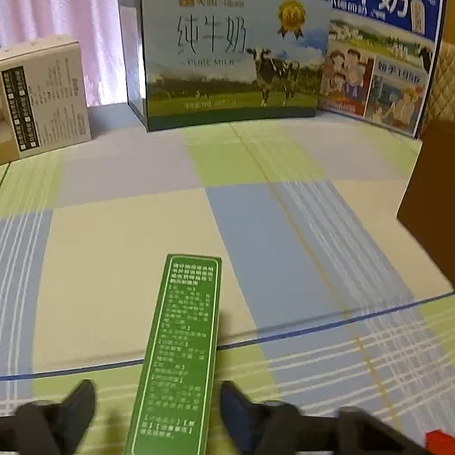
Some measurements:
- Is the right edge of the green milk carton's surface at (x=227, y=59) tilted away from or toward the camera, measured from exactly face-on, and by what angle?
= 28 deg away from the camera
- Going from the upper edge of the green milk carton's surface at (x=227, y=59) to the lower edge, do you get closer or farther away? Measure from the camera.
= farther away
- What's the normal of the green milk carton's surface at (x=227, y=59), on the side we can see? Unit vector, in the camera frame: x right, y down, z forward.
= [0.43, 0.60, -0.68]
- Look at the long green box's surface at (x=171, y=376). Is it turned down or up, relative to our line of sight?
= up
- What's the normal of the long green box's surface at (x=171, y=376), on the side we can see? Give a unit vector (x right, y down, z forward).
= [0.12, -0.77, -0.62]
